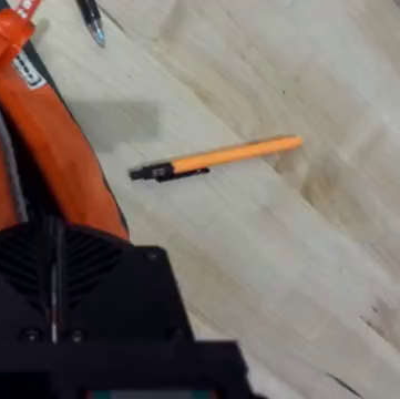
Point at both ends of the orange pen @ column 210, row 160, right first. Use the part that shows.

column 301, row 138 and column 130, row 179

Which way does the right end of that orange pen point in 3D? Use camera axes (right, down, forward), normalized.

[0.86, -0.23, 0.46]

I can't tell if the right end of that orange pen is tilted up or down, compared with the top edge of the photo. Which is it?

Up.

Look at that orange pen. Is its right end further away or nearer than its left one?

Further away.

